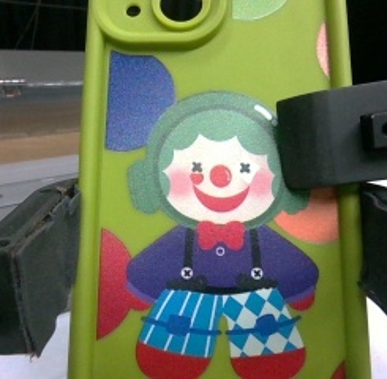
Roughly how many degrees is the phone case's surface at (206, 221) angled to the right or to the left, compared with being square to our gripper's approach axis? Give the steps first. Normal (right, down, forward): (0.04, -0.16, -0.99)
Fingers: (-0.03, -0.30, 0.95)
Result: right by 1 degree
